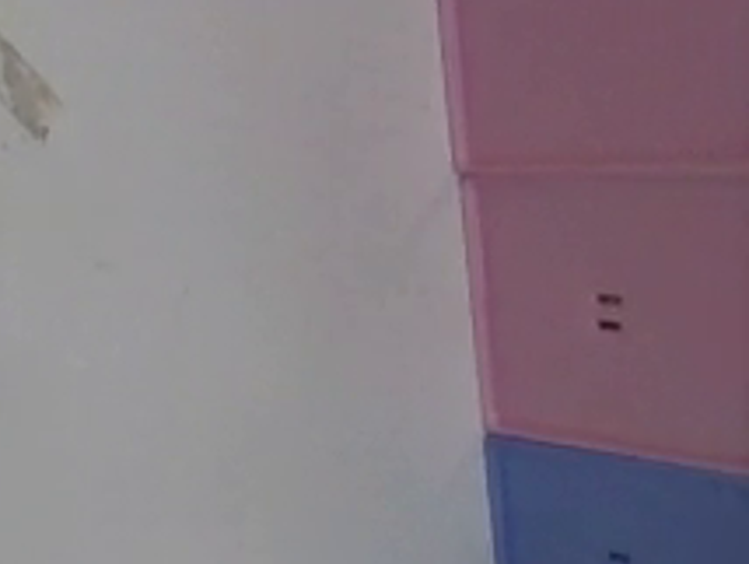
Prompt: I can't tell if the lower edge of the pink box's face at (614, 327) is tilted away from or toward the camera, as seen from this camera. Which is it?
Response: Away.

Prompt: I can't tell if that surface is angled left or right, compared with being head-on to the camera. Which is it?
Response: Left.

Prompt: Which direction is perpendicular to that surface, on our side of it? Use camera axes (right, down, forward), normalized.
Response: x=-0.64, y=0.40, z=-0.66

